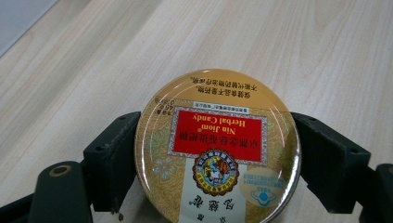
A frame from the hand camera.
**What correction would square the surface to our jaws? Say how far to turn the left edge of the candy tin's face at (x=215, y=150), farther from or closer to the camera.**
turn it farther from the camera by 2°

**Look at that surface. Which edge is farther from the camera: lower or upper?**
upper

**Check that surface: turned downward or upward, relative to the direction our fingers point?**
up

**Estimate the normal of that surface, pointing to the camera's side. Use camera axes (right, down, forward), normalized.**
x=0.03, y=-0.35, z=-0.94

